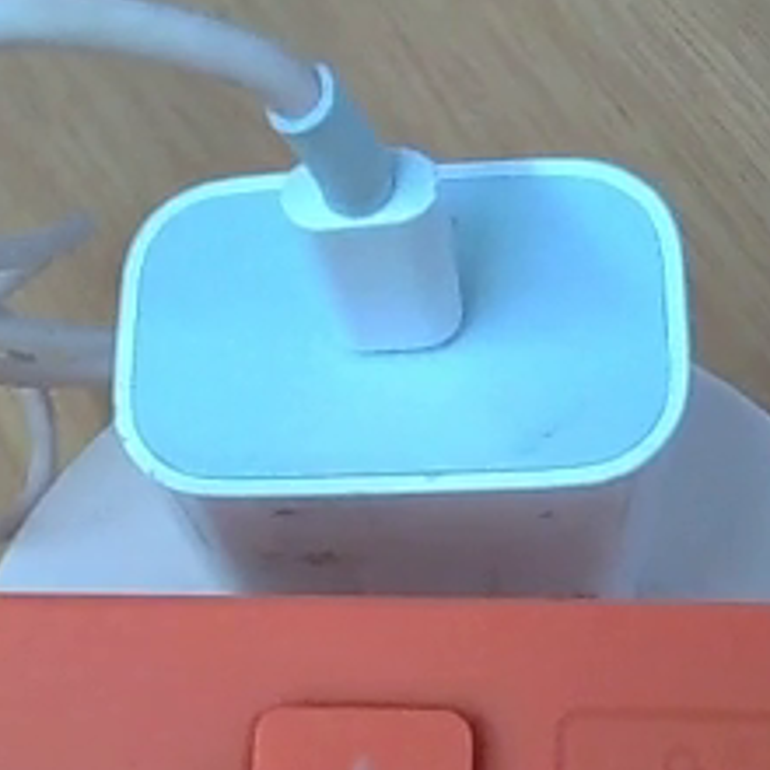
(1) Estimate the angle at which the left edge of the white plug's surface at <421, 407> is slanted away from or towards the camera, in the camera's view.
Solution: 3° away
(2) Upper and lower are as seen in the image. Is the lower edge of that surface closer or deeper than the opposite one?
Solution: Closer
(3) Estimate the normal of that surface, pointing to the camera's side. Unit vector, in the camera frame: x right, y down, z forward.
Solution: x=-0.07, y=-0.44, z=-0.89
